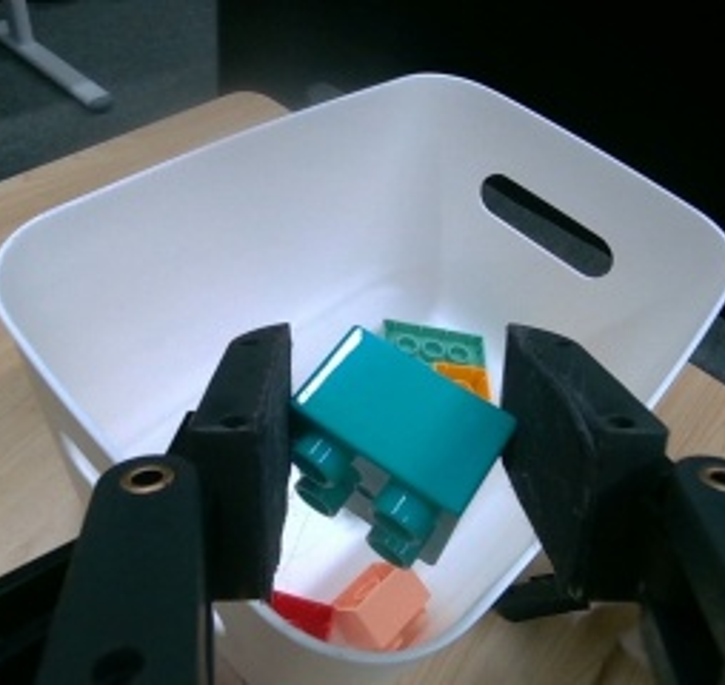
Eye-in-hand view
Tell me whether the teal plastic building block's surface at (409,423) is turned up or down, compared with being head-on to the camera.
up

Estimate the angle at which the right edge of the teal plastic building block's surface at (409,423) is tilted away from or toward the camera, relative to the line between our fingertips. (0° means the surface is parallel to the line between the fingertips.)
5° away

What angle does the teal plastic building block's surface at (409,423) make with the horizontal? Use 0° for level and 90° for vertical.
9°

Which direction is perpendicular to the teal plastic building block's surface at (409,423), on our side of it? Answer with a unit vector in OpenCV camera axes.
(0.13, -0.53, -0.84)

